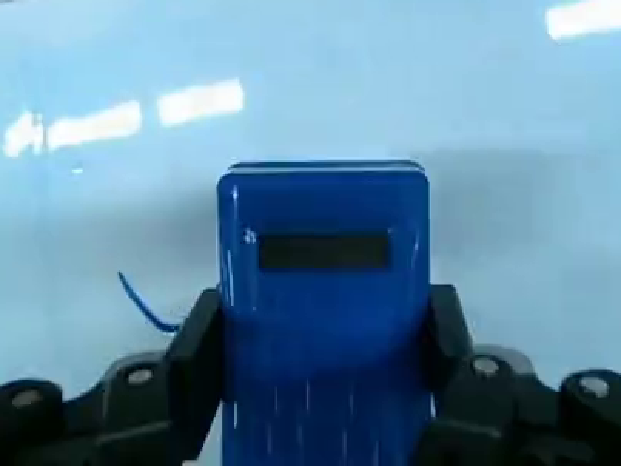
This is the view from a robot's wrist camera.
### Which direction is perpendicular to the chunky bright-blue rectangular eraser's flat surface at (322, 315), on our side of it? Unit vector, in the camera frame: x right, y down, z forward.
x=-0.07, y=0.22, z=-0.97

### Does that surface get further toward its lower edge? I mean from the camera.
Yes.

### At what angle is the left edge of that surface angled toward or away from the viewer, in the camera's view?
3 degrees away.

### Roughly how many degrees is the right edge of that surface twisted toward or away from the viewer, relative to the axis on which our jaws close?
2 degrees away.

